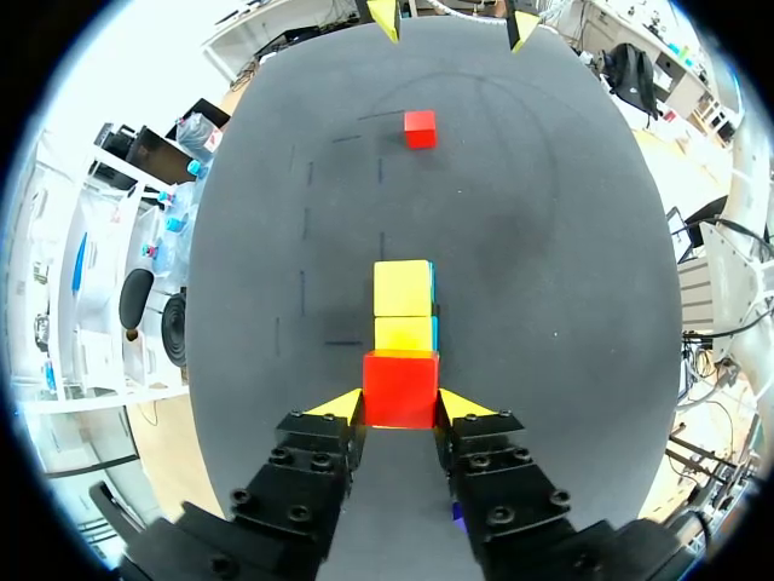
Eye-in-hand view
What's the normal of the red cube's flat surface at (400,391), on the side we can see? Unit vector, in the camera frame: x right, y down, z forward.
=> (-0.16, -0.09, -0.98)
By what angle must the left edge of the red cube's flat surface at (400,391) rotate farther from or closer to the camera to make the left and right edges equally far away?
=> turn it 6 degrees closer to the camera
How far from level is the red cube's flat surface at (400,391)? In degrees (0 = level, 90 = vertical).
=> 4 degrees
